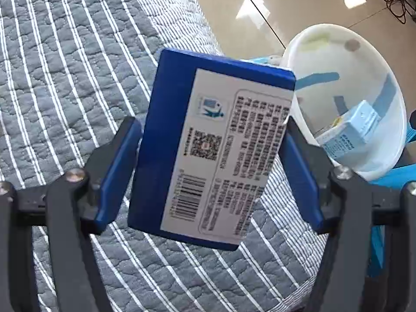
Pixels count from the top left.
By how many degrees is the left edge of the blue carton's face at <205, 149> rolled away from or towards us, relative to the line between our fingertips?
away from us by 6°
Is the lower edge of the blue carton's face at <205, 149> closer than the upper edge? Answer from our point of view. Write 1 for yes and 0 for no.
0
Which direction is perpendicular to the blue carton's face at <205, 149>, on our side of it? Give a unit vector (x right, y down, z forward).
[-0.09, 0.35, -0.93]
